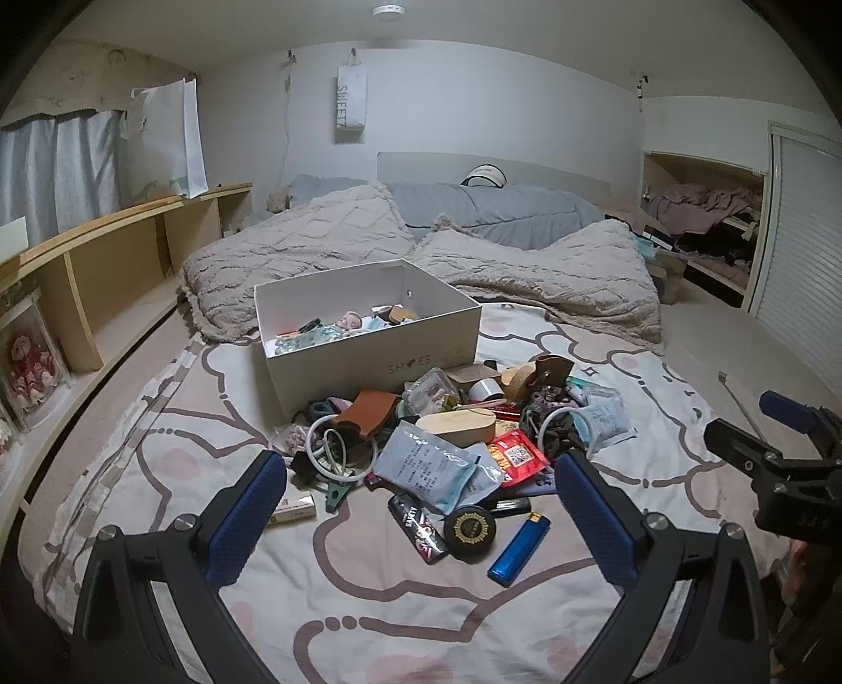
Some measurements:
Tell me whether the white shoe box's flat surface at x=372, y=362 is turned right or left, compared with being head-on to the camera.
right
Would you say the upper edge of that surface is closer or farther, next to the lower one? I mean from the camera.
closer
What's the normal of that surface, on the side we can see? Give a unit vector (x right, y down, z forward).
(0.50, 0.44, -0.75)
